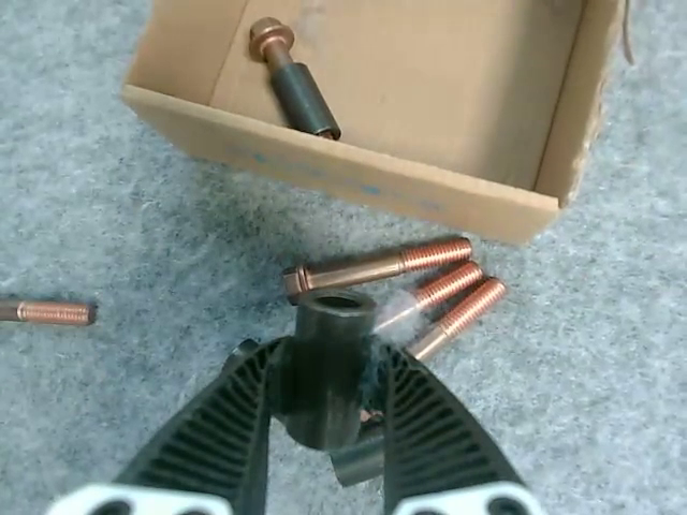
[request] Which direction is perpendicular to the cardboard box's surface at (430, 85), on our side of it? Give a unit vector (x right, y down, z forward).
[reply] (-0.15, -0.16, -0.98)
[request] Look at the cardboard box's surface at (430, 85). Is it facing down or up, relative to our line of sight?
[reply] up
